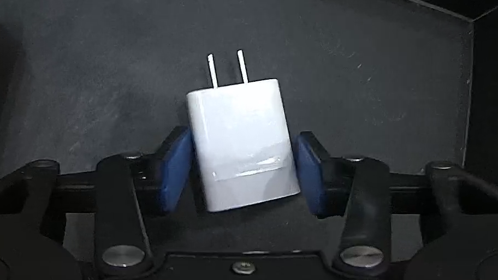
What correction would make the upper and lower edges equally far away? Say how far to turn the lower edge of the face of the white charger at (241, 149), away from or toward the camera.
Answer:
0°
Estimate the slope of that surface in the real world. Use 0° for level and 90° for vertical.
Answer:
4°
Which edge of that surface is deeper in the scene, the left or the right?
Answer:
right
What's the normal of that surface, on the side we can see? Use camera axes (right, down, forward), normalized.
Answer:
[0.16, -0.02, -0.99]
